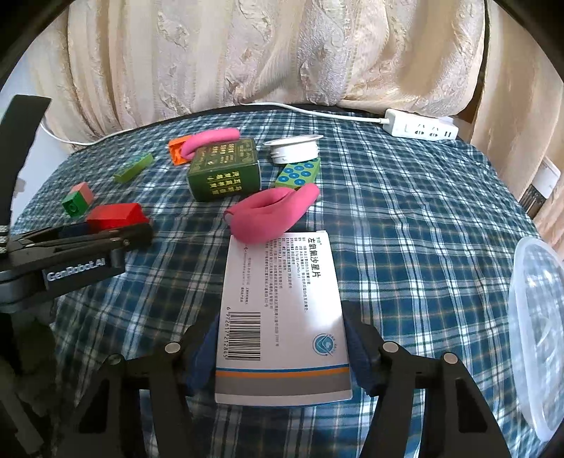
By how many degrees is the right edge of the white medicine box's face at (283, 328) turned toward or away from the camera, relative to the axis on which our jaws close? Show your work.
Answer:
Normal (right, down, forward): [-0.03, -0.69, -0.72]
Line between the fingertips: [1.00, 0.00, 0.00]
Result: 2 degrees toward the camera.
